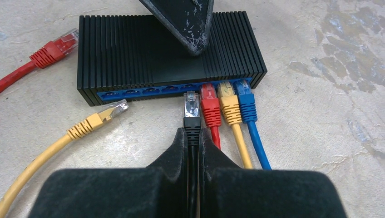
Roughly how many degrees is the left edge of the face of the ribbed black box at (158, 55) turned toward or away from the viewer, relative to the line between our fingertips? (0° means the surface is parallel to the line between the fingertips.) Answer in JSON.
{"direction": "toward", "degrees": 6}

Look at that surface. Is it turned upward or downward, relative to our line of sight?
up

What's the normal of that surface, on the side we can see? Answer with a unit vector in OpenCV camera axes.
x=0.10, y=-0.34, z=-0.94

